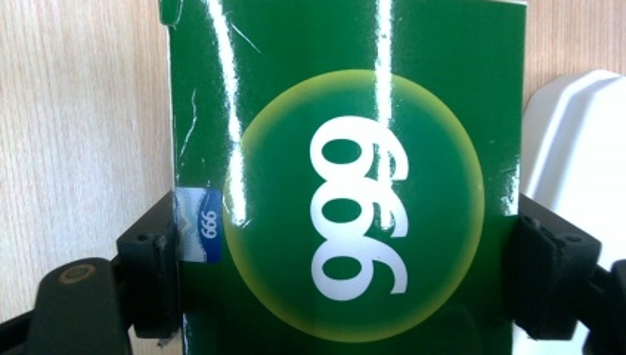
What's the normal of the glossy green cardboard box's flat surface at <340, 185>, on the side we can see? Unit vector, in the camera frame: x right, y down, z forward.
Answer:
[0.05, 0.11, -0.99]
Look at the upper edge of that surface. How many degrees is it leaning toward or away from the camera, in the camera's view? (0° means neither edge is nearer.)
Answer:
Toward the camera by 8 deg
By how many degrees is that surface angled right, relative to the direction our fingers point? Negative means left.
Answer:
3
